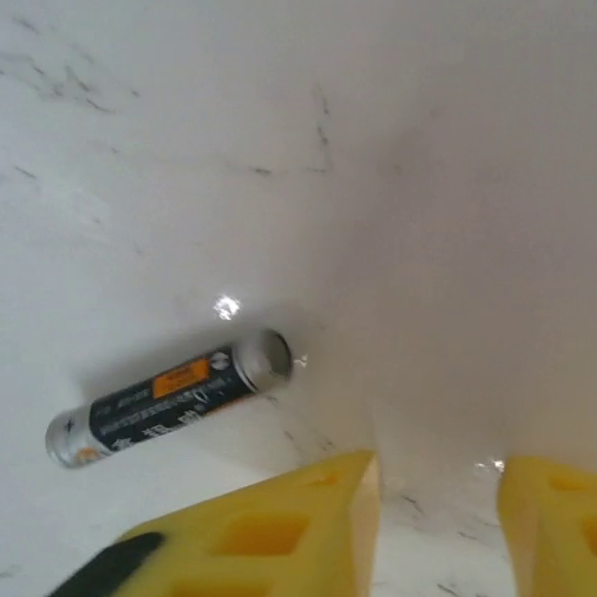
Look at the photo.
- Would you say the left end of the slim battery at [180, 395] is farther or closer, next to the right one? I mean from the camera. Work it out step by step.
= Ends: left [49, 454]; right [288, 347]
Axis, right to left (right, down, forward): (-0.84, 0.39, 0.39)
Result: farther
